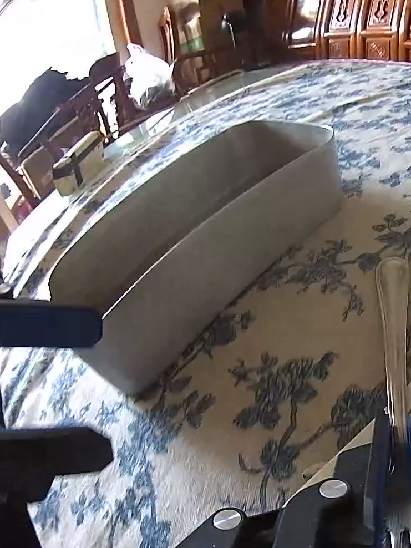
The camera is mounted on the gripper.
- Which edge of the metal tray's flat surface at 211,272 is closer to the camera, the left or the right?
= the left edge
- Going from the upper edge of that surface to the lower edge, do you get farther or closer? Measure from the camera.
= farther
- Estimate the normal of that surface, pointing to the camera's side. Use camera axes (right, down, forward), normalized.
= (0.51, 0.36, -0.78)
